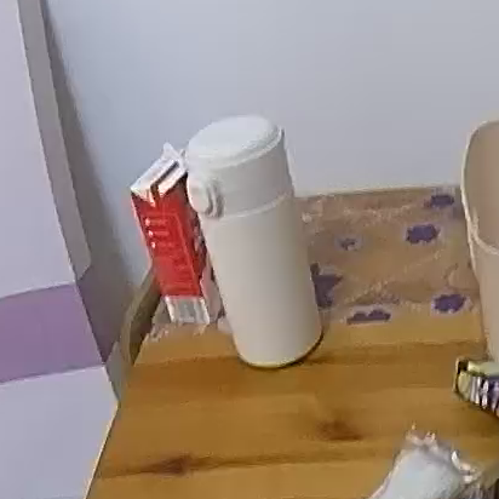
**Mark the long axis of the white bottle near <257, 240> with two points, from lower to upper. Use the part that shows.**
<287, 364> and <230, 117>

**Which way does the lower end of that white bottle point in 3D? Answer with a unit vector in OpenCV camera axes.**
(0.22, 0.83, 0.52)

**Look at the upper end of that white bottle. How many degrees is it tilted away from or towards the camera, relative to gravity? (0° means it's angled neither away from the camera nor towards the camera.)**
0°

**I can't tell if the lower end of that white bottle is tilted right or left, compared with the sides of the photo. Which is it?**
right

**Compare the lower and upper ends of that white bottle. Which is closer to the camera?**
upper

